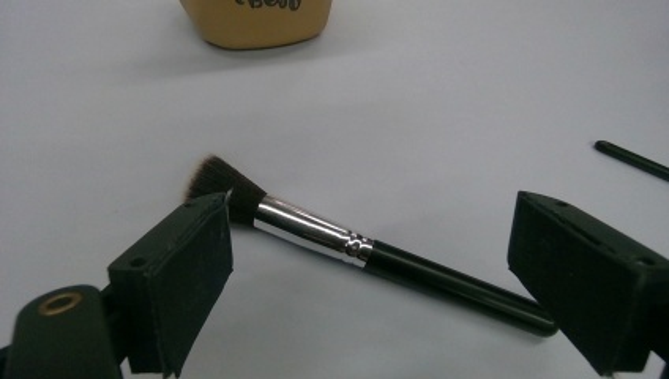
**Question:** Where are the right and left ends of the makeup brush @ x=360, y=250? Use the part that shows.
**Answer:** x=557, y=327 and x=190, y=182

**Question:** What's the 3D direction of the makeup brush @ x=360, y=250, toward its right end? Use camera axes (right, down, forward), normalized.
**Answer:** x=0.93, y=0.36, z=-0.09

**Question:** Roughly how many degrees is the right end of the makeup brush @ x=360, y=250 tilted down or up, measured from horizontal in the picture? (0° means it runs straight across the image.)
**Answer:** 22 deg down

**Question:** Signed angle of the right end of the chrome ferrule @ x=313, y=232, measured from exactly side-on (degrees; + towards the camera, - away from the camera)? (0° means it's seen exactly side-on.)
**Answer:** 7

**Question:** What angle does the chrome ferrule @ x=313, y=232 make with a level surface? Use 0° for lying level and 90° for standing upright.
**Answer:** 0 deg

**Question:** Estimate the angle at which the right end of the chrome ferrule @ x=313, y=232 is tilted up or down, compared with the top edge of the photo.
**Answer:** 22 deg down

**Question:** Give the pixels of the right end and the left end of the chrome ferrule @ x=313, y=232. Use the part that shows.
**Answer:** x=369, y=255 and x=257, y=209

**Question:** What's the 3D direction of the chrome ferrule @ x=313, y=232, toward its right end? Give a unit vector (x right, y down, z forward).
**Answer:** x=0.93, y=0.36, z=-0.11

